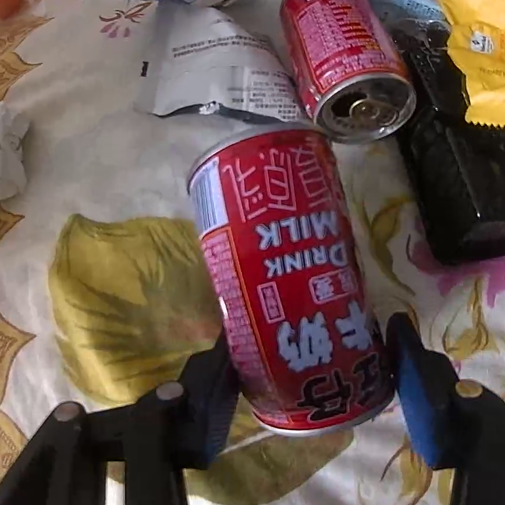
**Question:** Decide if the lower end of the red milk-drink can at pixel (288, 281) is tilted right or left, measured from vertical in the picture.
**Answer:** Right.

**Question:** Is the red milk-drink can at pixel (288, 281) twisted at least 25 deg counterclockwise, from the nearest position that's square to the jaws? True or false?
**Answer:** False.

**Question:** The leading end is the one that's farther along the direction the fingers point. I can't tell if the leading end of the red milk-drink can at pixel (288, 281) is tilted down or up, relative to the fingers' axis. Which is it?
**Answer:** Up.

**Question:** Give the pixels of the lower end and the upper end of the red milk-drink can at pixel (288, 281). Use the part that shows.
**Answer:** (327, 432) and (254, 127)

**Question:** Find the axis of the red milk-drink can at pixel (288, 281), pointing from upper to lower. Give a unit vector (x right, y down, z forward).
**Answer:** [0.22, 0.97, -0.03]

